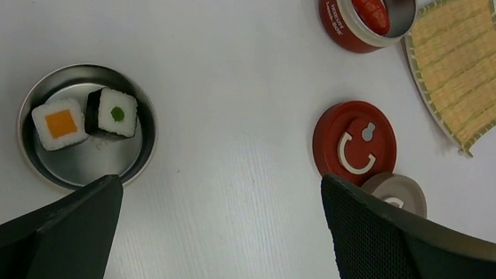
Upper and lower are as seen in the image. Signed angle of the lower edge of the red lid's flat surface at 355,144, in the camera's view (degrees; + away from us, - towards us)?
-9
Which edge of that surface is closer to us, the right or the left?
Left
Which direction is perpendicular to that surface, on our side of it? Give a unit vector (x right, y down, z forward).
x=0.41, y=-0.13, z=-0.90
